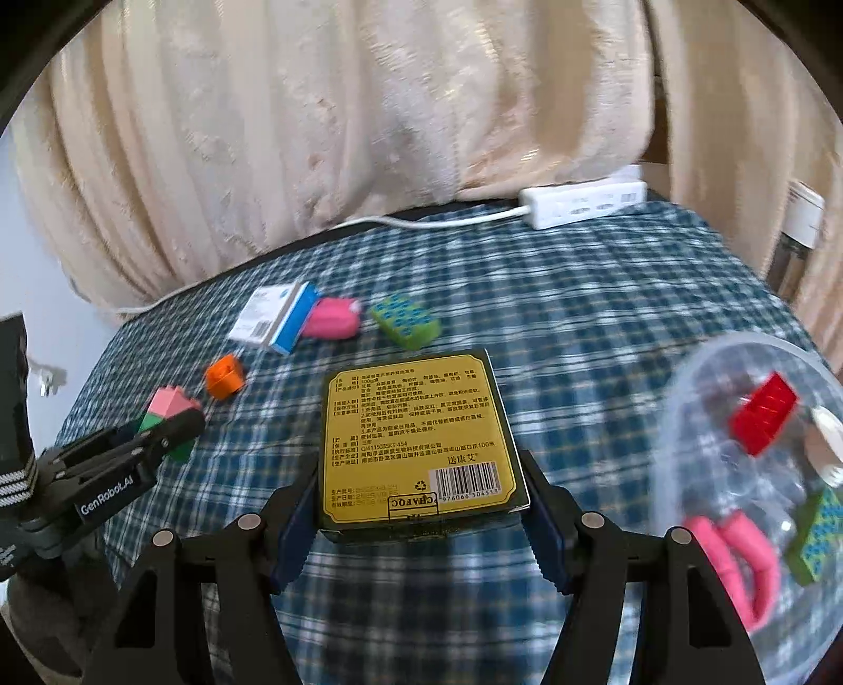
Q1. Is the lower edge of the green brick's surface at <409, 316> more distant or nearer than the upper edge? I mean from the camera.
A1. nearer

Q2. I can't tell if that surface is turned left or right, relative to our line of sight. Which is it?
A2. left

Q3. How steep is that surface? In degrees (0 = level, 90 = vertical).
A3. 2°

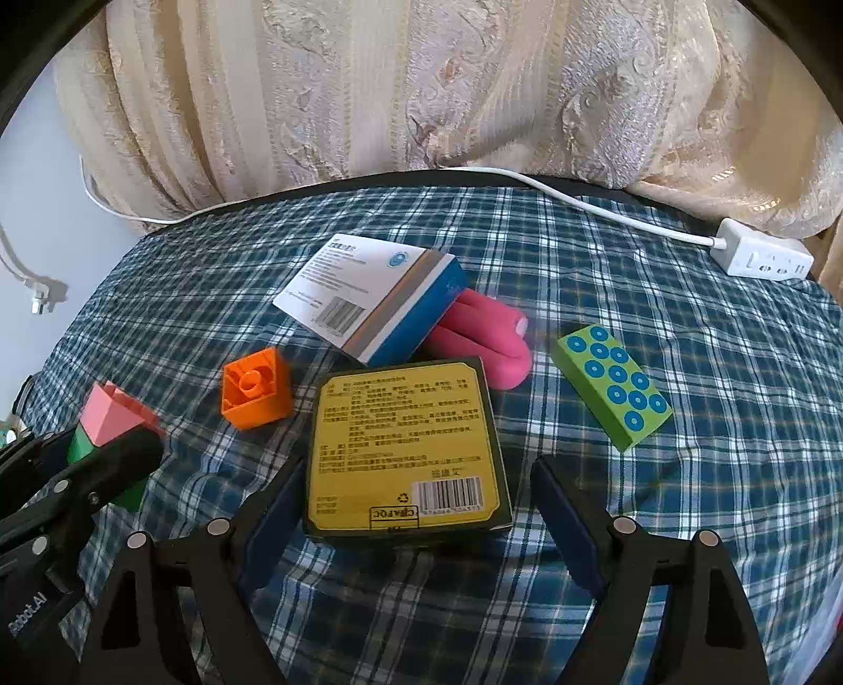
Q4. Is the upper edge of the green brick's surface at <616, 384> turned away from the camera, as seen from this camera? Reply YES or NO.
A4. YES

